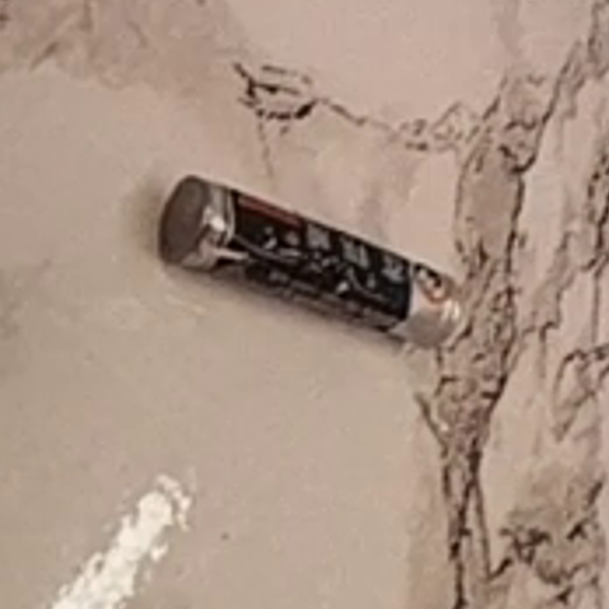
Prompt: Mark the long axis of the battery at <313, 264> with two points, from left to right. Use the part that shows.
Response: <165, 208> and <460, 323>

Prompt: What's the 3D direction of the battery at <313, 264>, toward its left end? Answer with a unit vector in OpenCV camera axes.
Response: [-0.77, -0.27, -0.57]

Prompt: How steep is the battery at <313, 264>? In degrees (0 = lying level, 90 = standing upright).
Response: 1°.

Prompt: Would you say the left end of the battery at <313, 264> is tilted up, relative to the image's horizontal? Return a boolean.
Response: True

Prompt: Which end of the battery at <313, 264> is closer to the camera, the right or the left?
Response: The left end.

